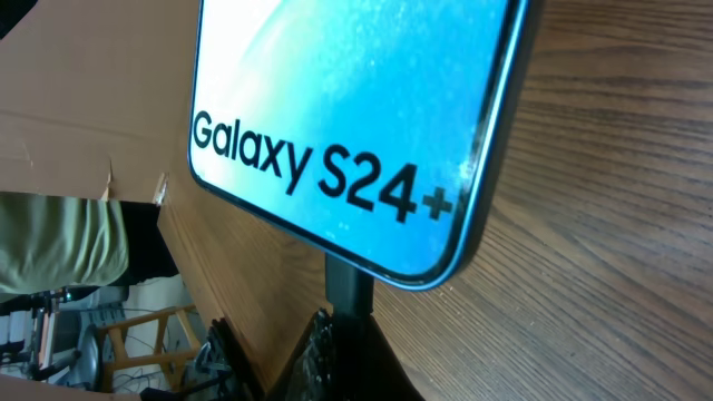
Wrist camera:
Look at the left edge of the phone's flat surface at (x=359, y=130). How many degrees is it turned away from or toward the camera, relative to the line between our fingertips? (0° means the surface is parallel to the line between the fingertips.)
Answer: Away by 38°
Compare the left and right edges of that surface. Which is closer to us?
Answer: Right
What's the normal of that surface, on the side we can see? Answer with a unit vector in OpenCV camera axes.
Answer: (-0.61, 0.07, -0.79)
